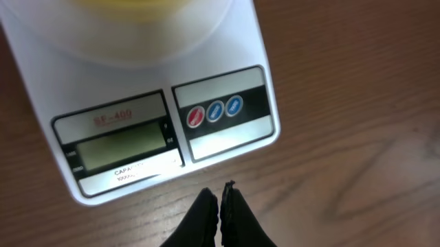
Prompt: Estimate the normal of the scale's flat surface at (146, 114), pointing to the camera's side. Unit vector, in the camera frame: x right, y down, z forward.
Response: (0.27, 0.14, -0.95)

